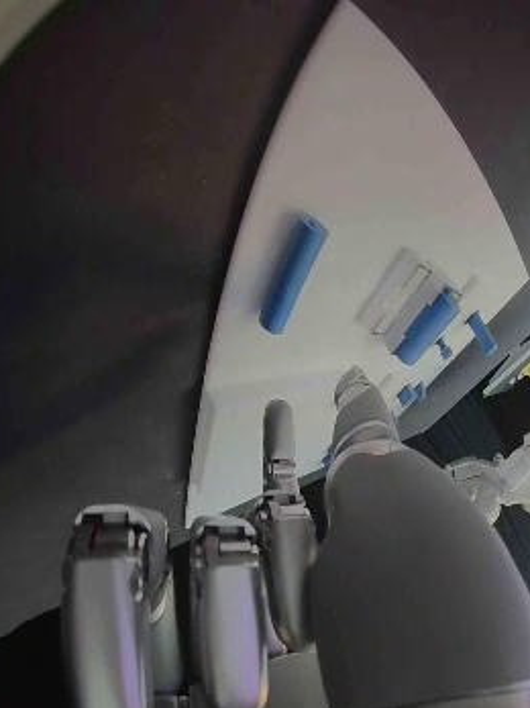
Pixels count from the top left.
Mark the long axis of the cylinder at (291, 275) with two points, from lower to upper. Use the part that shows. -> (268, 331) and (316, 218)
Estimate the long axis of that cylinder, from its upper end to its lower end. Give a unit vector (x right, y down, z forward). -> (-0.33, 0.72, 0.61)
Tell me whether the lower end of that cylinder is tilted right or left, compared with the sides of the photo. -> Left.
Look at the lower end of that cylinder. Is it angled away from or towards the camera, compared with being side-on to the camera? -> Away.
